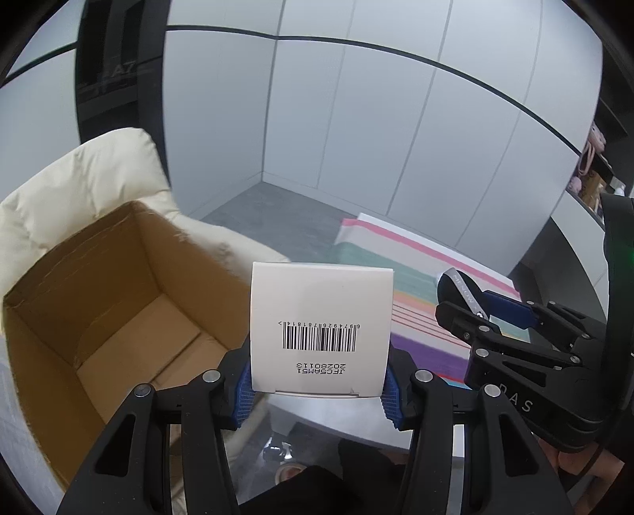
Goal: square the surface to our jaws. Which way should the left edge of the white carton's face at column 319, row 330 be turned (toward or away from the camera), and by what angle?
Turn it toward the camera by 2°

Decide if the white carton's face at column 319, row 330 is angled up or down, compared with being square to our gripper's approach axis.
Up

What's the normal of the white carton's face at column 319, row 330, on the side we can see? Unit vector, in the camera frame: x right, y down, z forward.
[-0.01, -0.10, -0.99]

